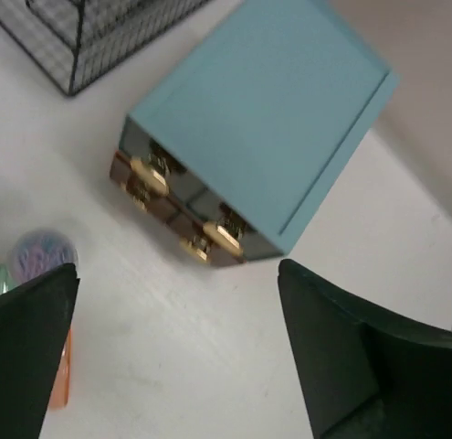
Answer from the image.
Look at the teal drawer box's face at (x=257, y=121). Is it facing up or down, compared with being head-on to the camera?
up

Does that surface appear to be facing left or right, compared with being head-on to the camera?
right

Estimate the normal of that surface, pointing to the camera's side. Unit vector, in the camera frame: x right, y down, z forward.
(0.39, -0.19, -0.90)

